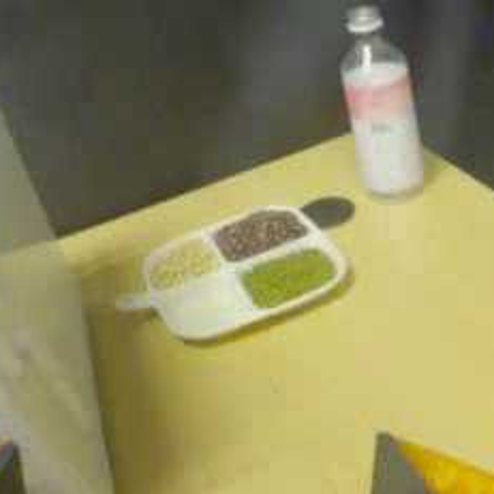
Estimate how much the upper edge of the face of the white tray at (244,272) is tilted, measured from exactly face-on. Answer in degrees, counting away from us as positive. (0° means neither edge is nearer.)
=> 49
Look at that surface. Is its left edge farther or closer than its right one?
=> farther
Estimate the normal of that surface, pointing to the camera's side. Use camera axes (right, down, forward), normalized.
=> (-0.28, -0.75, -0.60)
